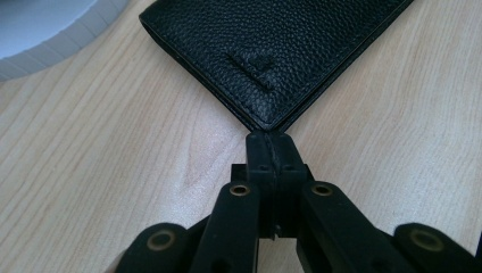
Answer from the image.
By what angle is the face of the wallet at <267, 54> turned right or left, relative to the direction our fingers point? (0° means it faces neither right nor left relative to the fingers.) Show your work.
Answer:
Normal (right, down, forward): (0.00, -0.23, -0.97)
Fingers: (0.00, -0.30, 0.95)
Result: 0°
